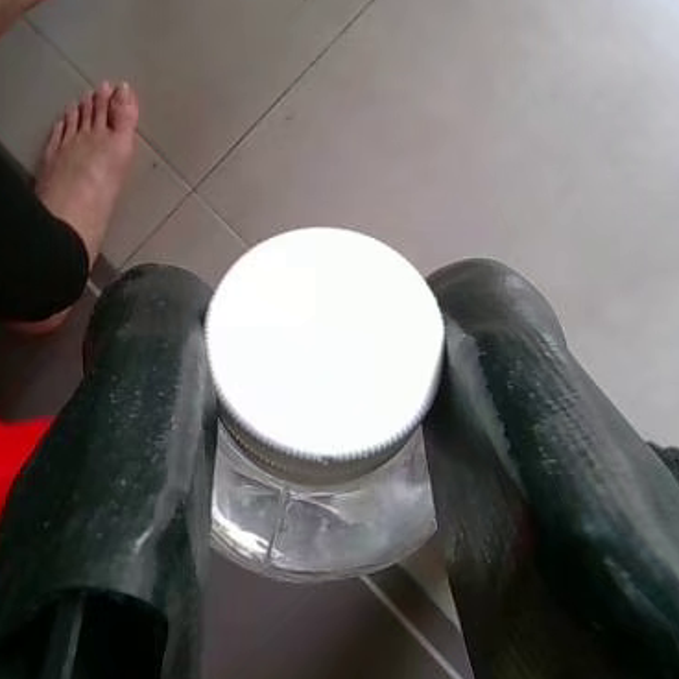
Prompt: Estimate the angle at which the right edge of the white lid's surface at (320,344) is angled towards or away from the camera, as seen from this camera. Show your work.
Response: Normal (right, down, forward): (0.05, -0.38, -0.92)
Result: 2° away from the camera

